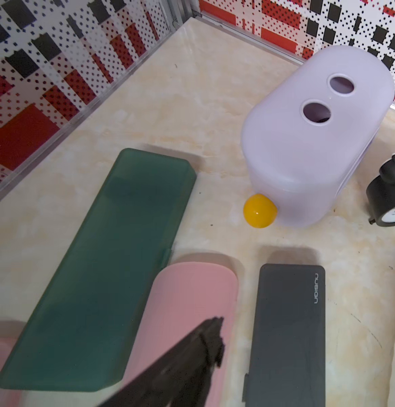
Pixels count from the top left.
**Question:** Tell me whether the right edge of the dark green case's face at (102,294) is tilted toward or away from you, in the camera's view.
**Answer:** Toward

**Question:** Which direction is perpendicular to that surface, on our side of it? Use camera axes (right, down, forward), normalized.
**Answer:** x=-0.16, y=-0.38, z=-0.91

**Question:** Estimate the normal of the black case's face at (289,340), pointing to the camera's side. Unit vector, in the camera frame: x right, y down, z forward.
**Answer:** x=-0.27, y=-0.37, z=-0.89

